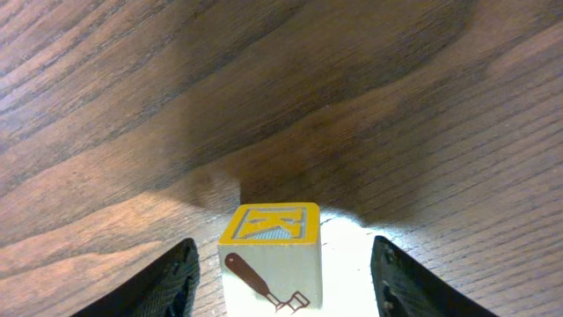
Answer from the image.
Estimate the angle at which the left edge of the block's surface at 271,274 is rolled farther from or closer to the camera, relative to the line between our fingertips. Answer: Farther from the camera by 6 degrees
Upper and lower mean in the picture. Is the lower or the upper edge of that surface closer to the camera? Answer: The upper edge
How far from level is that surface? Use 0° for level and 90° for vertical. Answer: 2 degrees
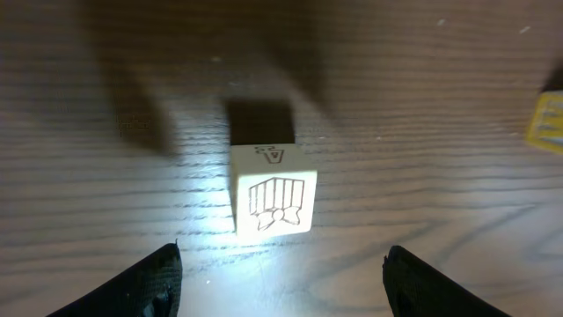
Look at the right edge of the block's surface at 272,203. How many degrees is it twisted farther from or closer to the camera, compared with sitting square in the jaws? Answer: Farther from the camera by 15 degrees
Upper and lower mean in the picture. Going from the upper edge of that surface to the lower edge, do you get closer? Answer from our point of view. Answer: No
